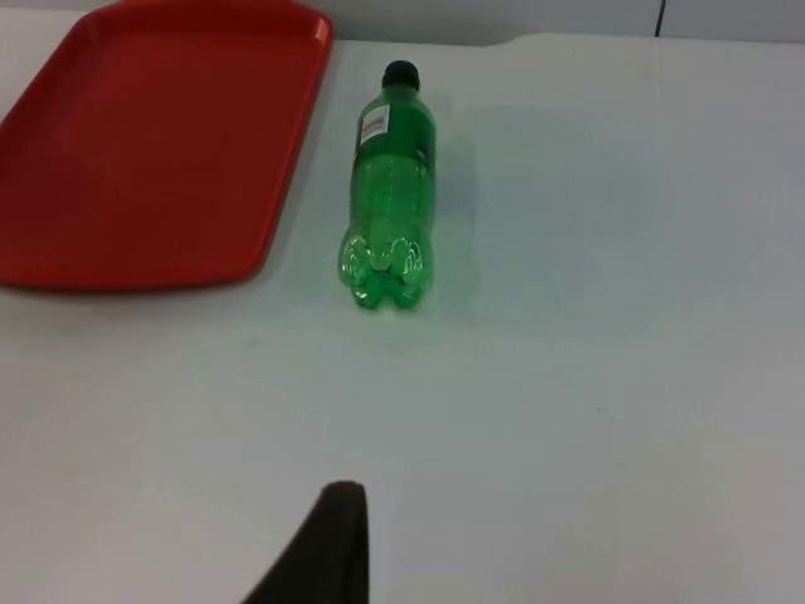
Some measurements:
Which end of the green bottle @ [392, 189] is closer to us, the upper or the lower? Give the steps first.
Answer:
Ends: upper [403, 61]; lower [383, 309]
Axis, lower to upper (right, down, forward): [0.05, -0.82, 0.56]
Result: the lower end
